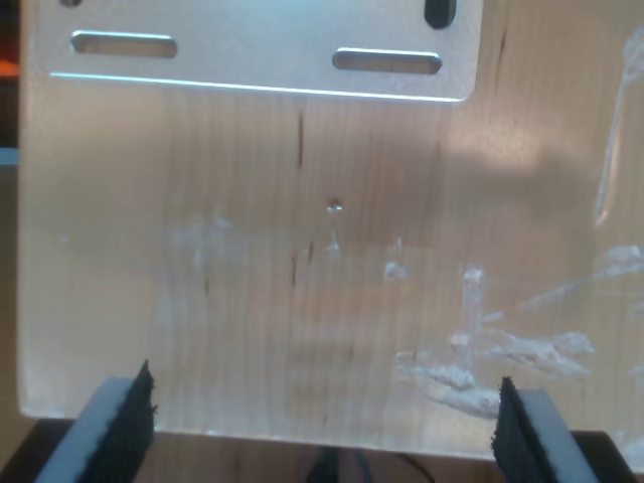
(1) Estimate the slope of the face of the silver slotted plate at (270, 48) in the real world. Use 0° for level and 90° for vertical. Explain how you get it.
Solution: Normal (right, down, forward): [-0.05, 0.17, -0.98]
Up: [-0.05, 0.13, -0.99]
Result: 2°
